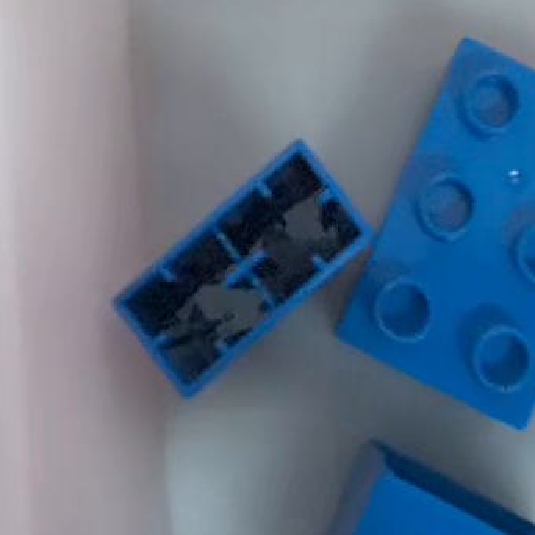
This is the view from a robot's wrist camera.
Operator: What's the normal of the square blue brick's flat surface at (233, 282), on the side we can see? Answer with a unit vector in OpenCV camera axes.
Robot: (0.08, 0.00, -1.00)
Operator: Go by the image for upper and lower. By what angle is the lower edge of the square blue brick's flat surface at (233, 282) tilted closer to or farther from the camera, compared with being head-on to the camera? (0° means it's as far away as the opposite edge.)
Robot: 1° farther.
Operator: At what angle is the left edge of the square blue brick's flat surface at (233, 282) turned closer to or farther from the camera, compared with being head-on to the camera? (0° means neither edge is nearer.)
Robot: 3° closer.
